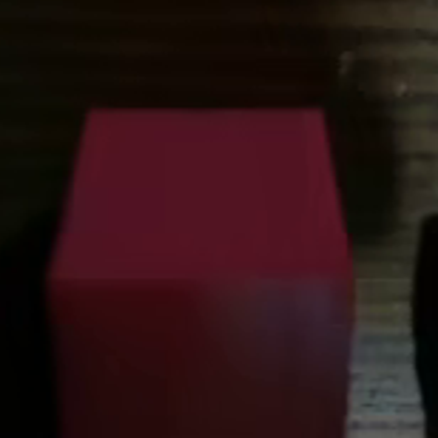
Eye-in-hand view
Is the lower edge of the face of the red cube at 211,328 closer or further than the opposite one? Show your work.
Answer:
Normal (right, down, forward): x=0.00, y=0.51, z=-0.86
Result: Further.
